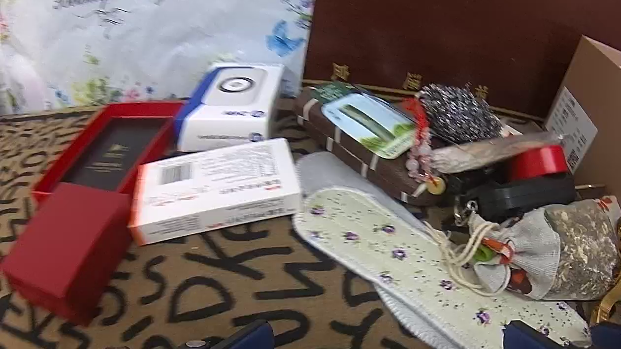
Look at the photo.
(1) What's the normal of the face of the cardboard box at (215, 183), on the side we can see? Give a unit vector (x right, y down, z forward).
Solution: x=0.00, y=-0.78, z=-0.63
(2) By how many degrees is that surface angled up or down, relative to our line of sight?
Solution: 51° up
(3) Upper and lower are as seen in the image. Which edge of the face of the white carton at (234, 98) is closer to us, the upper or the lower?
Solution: Lower
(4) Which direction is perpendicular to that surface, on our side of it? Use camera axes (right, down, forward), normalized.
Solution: x=0.06, y=-0.77, z=-0.64
